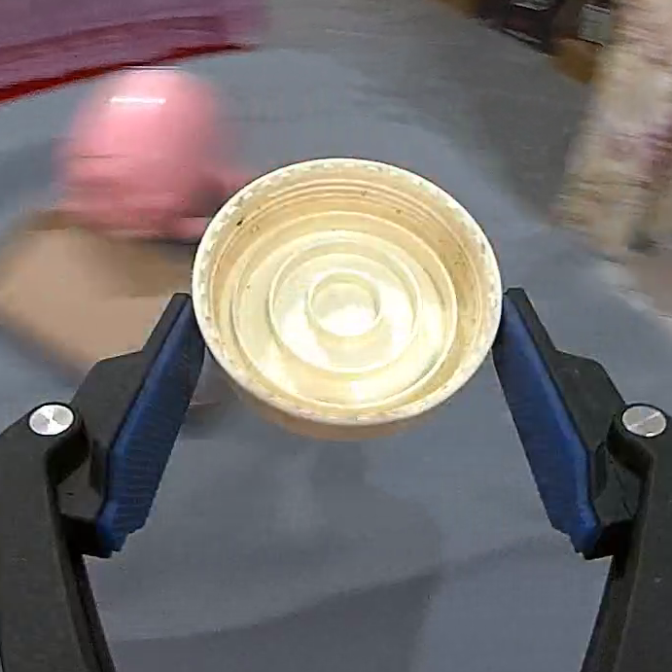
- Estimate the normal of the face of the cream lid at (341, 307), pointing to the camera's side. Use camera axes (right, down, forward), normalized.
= [0.02, -0.23, -0.97]
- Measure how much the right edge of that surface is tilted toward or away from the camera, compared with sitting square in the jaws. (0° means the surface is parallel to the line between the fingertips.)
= 1° away
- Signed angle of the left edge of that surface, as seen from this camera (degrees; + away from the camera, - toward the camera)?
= -2
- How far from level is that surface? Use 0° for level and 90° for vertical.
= 25°
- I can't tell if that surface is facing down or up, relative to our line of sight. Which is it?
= up
